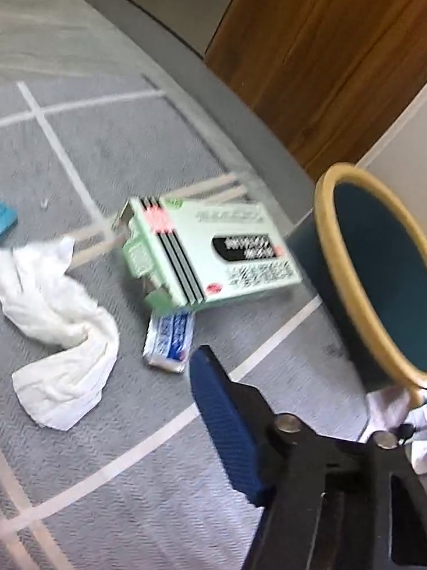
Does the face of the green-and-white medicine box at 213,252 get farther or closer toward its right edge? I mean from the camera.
farther
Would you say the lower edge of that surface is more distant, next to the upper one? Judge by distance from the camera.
no
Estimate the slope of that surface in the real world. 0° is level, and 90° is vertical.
8 degrees
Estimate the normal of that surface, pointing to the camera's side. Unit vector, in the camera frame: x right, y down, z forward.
x=0.59, y=-0.48, z=-0.65
